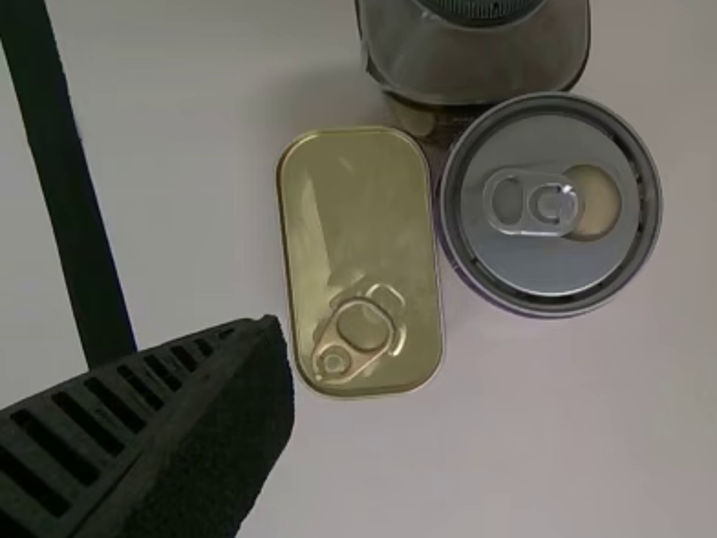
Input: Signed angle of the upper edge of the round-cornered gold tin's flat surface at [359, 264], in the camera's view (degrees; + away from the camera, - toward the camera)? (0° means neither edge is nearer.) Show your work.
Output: Normal (right, down, forward): (-0.16, 0.04, -0.99)
Result: -2
